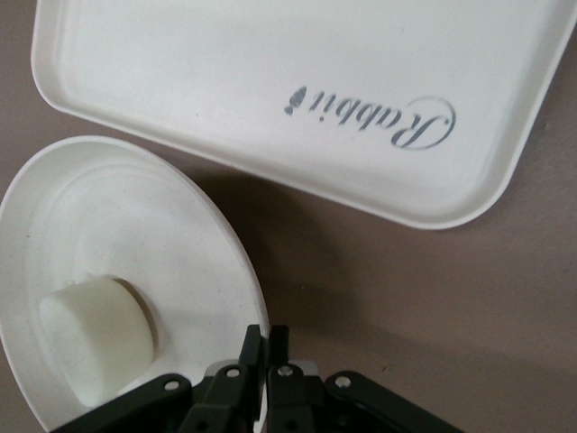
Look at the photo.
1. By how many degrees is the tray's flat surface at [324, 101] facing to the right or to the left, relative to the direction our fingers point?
Left by 19°.
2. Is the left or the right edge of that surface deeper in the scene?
Left.
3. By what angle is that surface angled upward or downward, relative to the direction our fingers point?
Up by 2°.
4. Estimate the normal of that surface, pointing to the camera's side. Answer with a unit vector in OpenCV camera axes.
x=-0.33, y=0.08, z=-0.94
